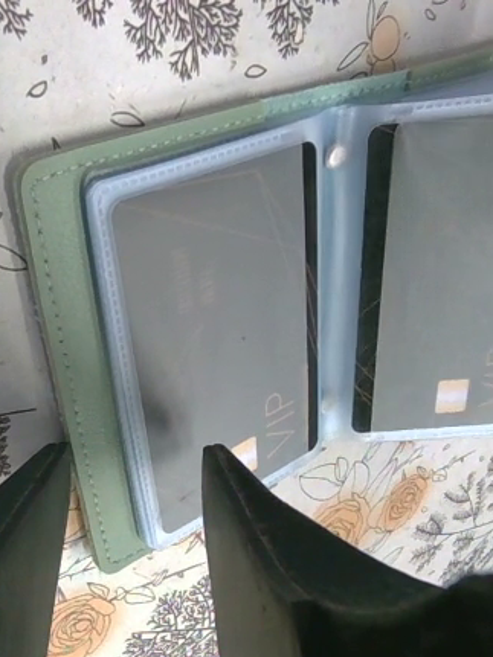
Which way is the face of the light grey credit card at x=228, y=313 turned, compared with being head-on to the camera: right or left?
right

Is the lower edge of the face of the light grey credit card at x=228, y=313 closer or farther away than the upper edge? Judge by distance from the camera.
farther away

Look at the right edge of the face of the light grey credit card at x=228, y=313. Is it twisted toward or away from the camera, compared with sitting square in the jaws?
away from the camera

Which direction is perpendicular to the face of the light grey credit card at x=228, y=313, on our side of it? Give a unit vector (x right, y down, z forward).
x=0.64, y=0.32, z=-0.70

